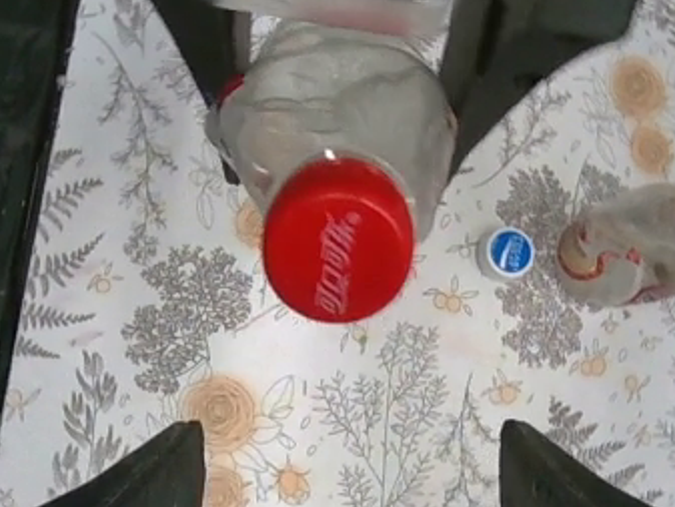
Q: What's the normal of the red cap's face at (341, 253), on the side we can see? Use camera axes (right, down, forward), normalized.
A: [-0.06, 0.29, -0.96]
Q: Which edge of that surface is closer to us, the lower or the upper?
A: The upper edge
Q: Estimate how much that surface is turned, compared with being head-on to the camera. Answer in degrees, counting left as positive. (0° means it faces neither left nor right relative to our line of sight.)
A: 3
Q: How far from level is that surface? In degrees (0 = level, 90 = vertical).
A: 32°
